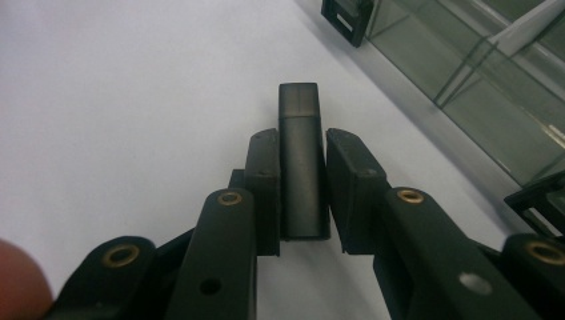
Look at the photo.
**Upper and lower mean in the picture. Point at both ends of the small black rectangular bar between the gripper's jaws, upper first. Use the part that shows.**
column 298, row 82 and column 306, row 239

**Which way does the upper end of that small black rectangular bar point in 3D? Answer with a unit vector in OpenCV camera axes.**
x=-0.03, y=-0.94, z=0.35

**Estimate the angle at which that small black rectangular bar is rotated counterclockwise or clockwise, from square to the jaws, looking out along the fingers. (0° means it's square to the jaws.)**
2° counterclockwise

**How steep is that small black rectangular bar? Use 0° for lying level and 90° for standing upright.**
0°

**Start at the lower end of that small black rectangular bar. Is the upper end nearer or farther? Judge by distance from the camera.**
farther

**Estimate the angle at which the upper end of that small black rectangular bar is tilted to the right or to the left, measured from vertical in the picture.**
3° to the left

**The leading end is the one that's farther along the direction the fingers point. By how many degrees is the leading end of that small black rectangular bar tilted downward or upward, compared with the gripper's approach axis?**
51° upward

